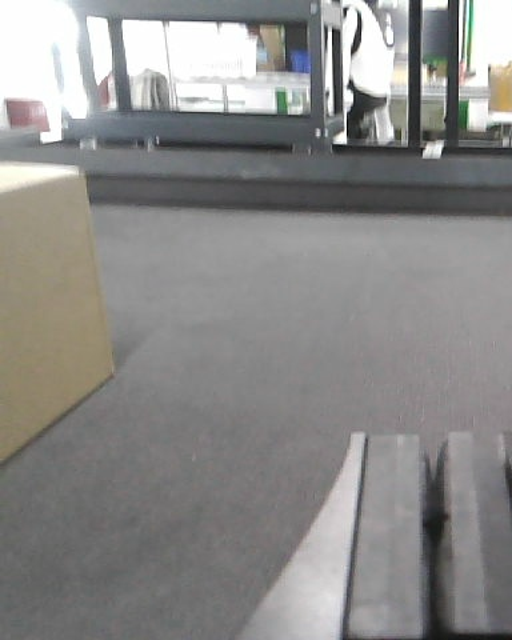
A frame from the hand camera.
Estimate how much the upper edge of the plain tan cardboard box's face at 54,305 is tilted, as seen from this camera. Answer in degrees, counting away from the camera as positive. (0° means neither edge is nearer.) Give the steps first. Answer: Normal (right, down, forward): x=0.93, y=0.02, z=-0.37
Result: -1
